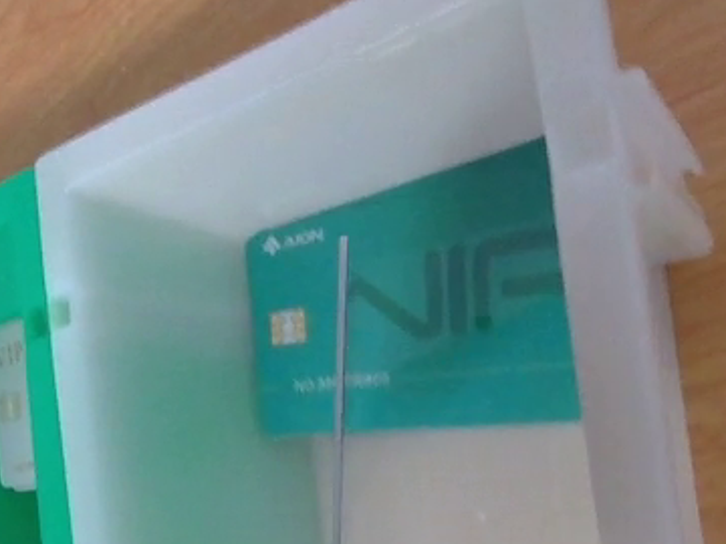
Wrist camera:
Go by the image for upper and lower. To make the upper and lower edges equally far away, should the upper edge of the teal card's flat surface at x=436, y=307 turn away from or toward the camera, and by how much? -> turn it toward the camera by 5 degrees
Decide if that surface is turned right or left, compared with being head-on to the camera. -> left
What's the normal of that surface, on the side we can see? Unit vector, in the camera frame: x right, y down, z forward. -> (-0.49, -0.12, -0.86)
